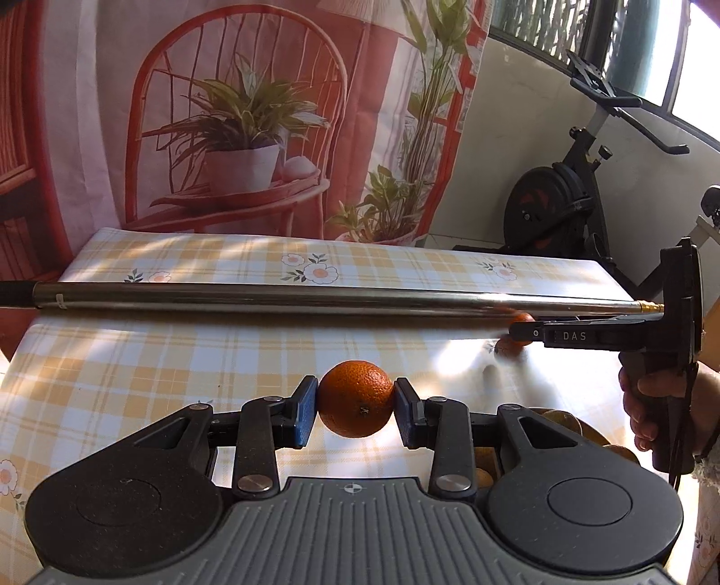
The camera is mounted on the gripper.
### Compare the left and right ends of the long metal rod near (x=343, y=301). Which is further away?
right

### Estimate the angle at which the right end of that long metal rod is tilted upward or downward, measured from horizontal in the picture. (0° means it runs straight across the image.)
1° down

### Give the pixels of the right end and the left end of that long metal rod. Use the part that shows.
(x=662, y=310) and (x=26, y=294)

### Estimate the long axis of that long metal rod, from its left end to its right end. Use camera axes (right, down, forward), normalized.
(0.97, 0.03, 0.24)

